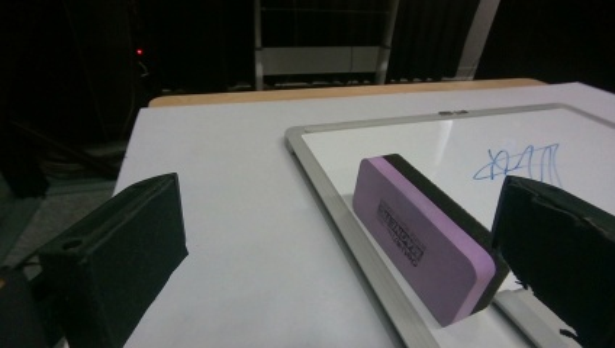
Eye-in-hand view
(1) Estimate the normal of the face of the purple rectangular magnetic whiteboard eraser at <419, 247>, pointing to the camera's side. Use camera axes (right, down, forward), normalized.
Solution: (-0.92, 0.12, -0.37)
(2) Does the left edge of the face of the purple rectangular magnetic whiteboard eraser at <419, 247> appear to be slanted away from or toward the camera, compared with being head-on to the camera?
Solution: Away.
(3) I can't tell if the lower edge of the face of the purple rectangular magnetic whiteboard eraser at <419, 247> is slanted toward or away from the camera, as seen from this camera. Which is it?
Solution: Away.
